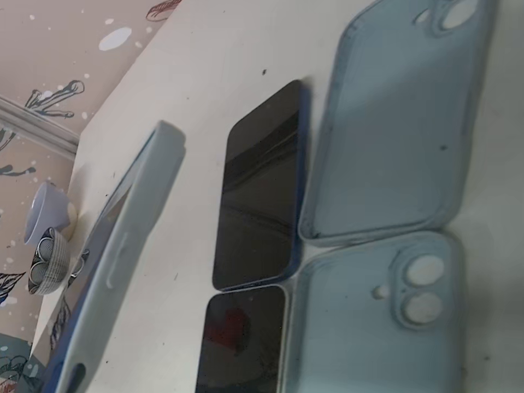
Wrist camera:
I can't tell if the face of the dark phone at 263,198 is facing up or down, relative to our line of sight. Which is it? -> Up.
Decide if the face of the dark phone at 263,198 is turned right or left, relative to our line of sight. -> Left.
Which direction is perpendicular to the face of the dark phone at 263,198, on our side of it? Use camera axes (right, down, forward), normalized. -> [-0.67, -0.38, -0.64]
